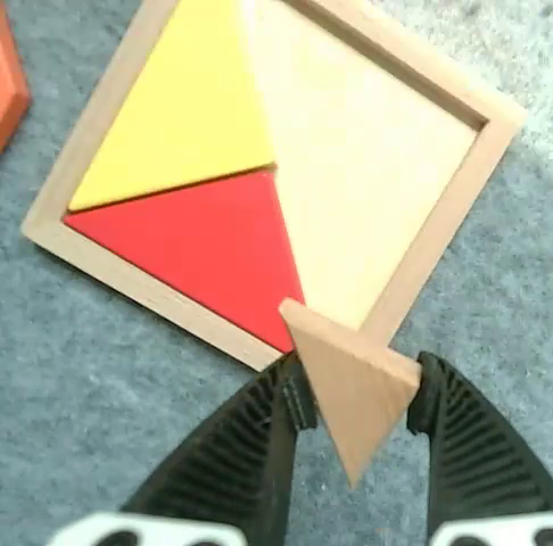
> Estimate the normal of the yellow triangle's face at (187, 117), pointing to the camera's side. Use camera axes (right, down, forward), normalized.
(-0.14, 0.09, -0.99)
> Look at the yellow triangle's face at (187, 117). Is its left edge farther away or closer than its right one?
farther away
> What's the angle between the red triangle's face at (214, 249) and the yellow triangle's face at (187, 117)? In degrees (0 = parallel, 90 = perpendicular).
2 deg
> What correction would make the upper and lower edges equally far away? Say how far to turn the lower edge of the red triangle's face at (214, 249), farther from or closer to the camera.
turn it 4 deg closer to the camera
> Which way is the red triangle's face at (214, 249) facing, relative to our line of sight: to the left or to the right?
left
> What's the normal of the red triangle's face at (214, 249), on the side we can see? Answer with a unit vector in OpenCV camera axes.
(-0.12, 0.11, -0.99)
